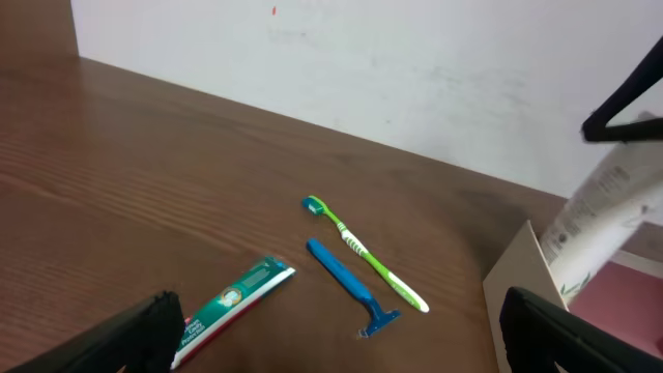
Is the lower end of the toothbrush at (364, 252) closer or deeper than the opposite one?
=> closer
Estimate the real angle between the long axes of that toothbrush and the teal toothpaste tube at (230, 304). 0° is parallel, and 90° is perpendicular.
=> 68°
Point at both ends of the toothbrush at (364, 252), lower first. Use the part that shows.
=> (425, 314) and (308, 194)
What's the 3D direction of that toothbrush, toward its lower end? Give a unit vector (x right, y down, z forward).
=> [0.59, 0.55, -0.59]
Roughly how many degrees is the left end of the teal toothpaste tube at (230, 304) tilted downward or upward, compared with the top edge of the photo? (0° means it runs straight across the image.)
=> downward by 40°
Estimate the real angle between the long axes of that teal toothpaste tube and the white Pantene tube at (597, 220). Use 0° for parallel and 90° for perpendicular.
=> 84°
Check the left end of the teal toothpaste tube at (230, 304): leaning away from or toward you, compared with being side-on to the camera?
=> toward me
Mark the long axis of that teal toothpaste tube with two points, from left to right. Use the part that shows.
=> (164, 359) and (285, 258)
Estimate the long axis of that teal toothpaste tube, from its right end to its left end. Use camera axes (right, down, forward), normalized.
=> [-0.48, 0.31, -0.82]
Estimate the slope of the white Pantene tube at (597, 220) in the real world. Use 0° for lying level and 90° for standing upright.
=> 80°
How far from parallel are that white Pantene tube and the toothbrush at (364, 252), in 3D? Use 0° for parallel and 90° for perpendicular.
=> 85°
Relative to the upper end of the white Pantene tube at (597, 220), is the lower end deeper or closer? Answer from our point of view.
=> deeper
